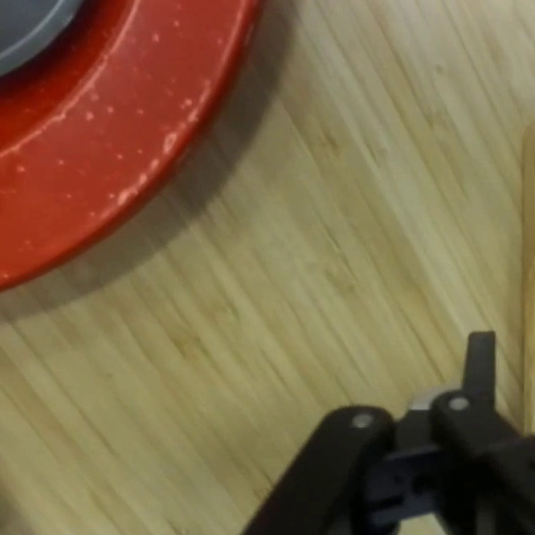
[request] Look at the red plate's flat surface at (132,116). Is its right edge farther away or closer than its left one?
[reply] closer
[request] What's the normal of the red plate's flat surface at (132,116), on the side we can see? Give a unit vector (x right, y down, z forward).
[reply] x=-0.42, y=0.07, z=-0.91
